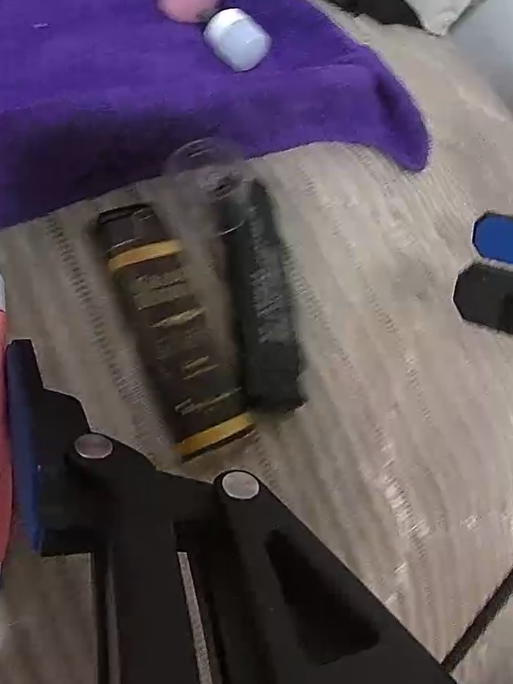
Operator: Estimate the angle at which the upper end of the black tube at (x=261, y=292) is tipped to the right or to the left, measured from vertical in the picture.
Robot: To the left by 8 deg.
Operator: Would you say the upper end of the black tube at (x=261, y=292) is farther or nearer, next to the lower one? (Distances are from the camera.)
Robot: Farther.
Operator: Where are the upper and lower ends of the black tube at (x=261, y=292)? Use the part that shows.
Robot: (x=237, y=171) and (x=272, y=415)
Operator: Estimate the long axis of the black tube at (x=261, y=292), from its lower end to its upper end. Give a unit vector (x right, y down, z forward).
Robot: x=-0.12, y=-0.94, z=0.33
